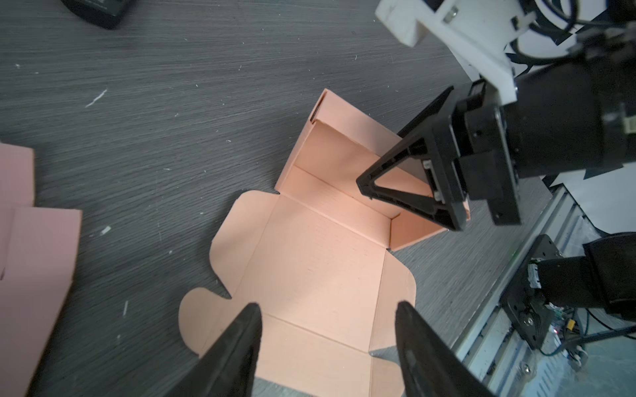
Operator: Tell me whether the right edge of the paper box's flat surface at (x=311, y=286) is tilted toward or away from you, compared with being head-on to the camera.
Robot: away
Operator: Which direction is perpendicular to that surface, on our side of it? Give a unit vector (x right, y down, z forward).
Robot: x=0.35, y=-0.33, z=-0.87
